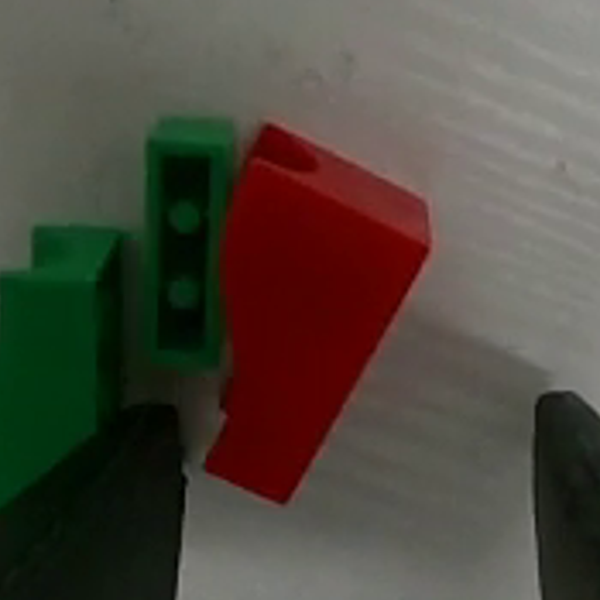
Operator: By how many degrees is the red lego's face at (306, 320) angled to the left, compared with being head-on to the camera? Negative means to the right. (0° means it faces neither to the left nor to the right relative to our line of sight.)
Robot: 4
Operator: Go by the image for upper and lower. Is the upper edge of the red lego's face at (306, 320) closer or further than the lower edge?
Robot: closer
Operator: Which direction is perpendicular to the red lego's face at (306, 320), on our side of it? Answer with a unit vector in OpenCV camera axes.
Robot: (-0.07, 0.40, -0.91)
